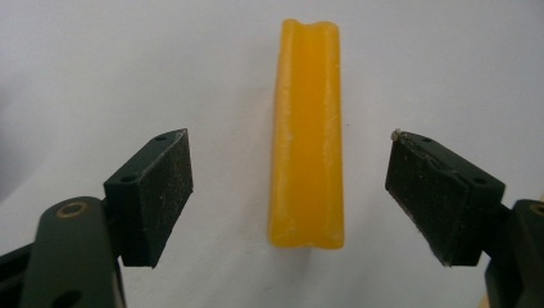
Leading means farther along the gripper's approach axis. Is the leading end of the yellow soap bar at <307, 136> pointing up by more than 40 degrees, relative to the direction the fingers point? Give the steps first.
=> Ends: upper <312, 19>; lower <303, 248>
Axis, lower to upper (right, down, forward): [0.07, -0.96, 0.27]
Fingers: [0.00, -0.30, 0.95]
Result: Yes.
